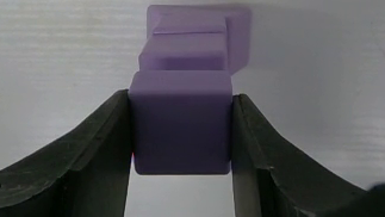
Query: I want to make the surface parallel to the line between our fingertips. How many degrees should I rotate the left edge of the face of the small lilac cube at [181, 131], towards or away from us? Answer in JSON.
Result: {"turn": "none", "degrees": 0}
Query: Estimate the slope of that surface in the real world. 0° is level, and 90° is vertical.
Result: 5°
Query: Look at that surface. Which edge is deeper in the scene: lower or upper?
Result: lower
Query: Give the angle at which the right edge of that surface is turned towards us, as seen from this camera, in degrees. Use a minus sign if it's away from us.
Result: 3
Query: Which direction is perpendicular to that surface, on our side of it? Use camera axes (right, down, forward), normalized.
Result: [-0.03, 0.44, -0.90]
